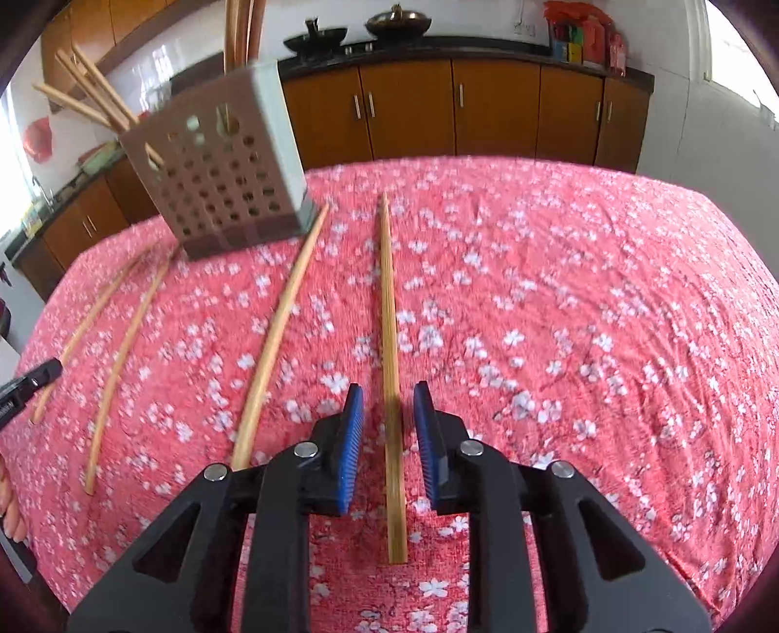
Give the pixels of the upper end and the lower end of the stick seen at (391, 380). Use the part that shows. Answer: (384, 193) and (398, 564)
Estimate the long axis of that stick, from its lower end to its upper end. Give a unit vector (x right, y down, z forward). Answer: (-0.03, -0.77, 0.64)
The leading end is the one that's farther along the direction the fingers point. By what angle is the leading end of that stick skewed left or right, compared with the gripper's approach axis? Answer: 2 degrees left
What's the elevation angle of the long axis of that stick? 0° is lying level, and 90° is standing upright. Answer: 0 degrees
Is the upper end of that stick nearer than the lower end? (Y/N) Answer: N
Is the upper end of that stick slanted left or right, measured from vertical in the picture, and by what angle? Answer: 2 degrees left
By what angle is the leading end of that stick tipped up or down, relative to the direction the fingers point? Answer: 35 degrees up
